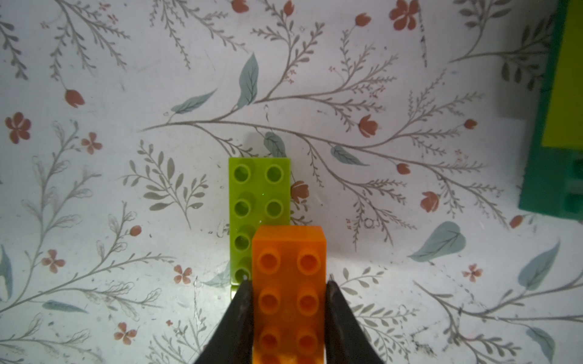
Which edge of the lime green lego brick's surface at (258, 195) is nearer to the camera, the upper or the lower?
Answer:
the upper edge
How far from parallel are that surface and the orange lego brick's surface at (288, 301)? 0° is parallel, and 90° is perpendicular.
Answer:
1 deg
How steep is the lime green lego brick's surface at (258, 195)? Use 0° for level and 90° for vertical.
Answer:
1 deg
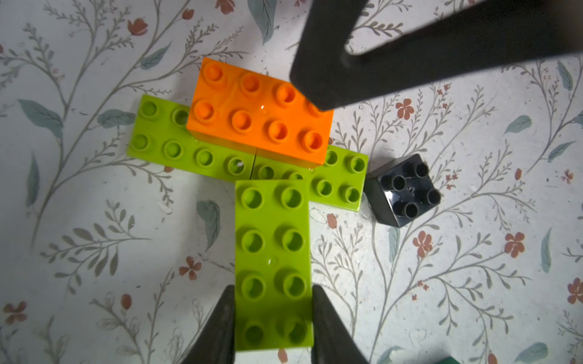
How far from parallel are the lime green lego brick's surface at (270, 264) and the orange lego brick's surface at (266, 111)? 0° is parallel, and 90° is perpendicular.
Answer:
8 deg
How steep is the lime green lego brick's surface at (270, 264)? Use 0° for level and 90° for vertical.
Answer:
6 deg
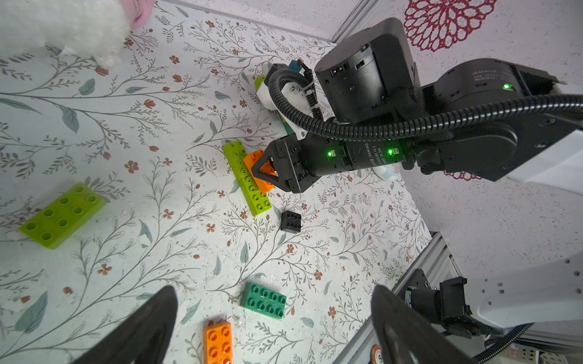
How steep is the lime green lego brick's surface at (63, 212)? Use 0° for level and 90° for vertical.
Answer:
4 deg
